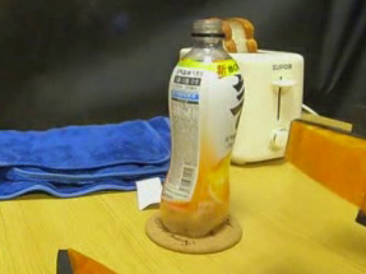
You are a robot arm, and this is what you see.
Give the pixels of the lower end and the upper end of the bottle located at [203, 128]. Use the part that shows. [190, 237] and [205, 18]
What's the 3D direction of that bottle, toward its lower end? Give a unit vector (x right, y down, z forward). x=-0.05, y=0.98, z=0.21
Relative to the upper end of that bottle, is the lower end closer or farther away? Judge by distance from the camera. Farther away
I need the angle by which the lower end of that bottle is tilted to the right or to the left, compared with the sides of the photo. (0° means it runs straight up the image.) Left by 4°
